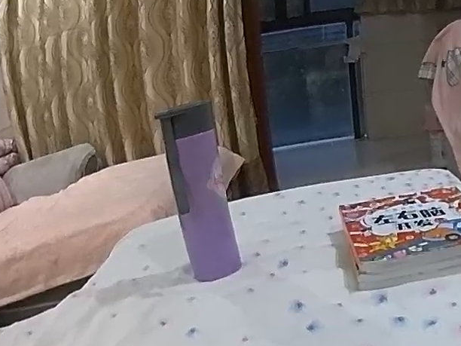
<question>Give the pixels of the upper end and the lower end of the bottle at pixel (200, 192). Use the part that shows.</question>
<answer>(186, 104) and (221, 278)</answer>
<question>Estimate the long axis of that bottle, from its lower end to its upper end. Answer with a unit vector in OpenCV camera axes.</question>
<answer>x=-0.20, y=-0.96, z=-0.21</answer>
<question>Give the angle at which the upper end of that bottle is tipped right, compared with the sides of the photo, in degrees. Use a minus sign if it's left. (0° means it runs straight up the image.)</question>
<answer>-12</answer>
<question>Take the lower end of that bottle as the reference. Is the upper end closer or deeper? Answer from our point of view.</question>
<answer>closer</answer>
